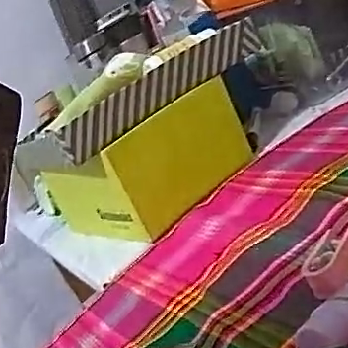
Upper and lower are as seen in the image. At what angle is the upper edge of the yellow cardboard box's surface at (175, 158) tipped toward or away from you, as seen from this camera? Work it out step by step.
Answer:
Normal (right, down, forward): x=0.44, y=0.00, z=-0.90
Result: away by 1°
